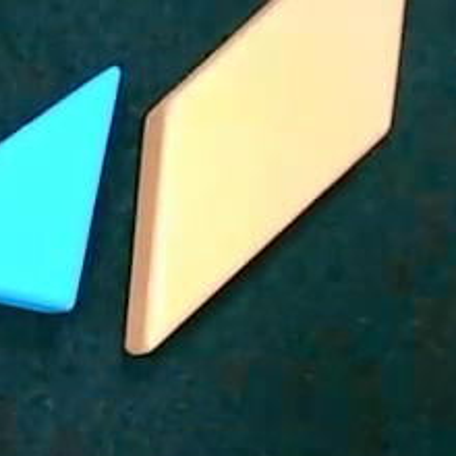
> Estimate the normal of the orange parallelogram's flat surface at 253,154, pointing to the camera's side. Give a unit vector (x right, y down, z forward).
(0.48, -0.08, -0.88)
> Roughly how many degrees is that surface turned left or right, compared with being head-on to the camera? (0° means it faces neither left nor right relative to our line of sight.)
30° right.
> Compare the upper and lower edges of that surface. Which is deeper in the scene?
Upper.
